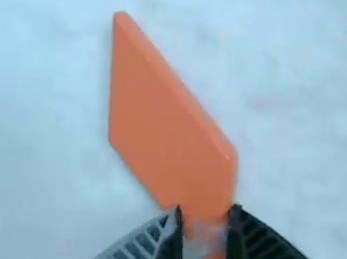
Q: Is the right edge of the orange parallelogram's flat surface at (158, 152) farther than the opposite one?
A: no
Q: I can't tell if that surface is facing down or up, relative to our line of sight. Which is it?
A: down
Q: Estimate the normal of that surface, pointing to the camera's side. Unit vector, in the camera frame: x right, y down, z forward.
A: x=-0.43, y=0.16, z=-0.89
